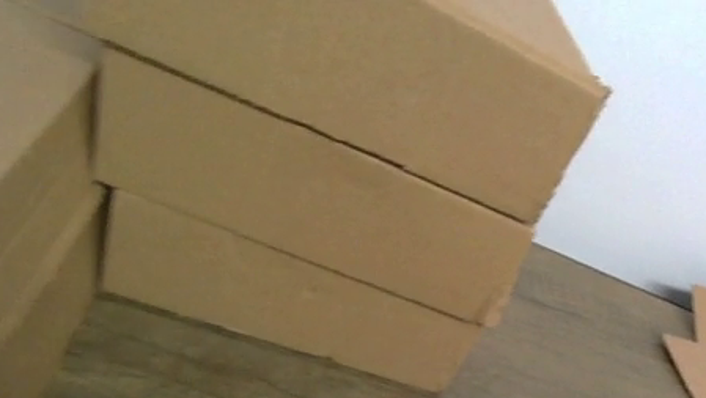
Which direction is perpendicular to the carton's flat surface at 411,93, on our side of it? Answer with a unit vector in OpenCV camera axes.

[-0.13, 0.51, -0.85]

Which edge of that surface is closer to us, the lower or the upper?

the upper edge

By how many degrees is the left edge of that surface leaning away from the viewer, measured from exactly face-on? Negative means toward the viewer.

4

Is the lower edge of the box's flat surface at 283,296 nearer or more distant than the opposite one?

more distant

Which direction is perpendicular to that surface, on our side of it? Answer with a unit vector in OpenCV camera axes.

[-0.11, 0.53, -0.84]

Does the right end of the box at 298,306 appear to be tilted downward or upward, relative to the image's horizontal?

downward

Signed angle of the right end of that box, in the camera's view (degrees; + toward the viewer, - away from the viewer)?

-6

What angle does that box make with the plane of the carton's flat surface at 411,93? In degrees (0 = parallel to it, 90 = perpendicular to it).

1 deg

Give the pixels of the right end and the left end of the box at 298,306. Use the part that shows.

467,367 and 99,235

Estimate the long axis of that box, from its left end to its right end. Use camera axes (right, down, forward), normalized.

[0.92, 0.38, 0.12]

